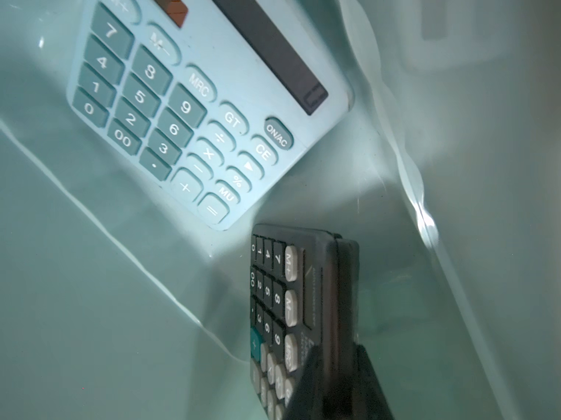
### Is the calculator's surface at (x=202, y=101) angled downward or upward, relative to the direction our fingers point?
down

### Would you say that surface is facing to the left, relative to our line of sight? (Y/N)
Y

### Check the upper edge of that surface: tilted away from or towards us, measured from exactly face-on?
towards

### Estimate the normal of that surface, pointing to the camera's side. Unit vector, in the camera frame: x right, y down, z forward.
(-0.38, 0.54, -0.75)

